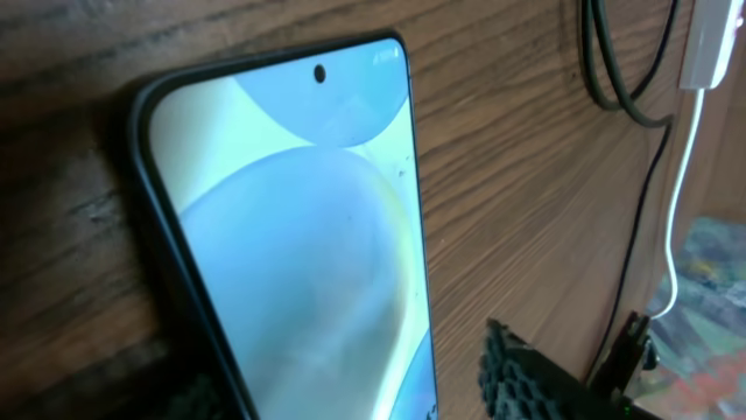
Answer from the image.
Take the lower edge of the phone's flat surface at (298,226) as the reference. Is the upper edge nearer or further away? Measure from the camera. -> nearer
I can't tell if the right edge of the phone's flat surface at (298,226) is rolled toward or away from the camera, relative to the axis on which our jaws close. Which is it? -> away from the camera
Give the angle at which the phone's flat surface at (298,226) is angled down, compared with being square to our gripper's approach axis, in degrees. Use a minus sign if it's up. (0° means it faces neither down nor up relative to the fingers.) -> -12
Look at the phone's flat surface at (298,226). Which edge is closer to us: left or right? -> the left edge
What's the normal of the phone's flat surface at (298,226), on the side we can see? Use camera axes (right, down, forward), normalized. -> [0.68, 0.19, -0.71]
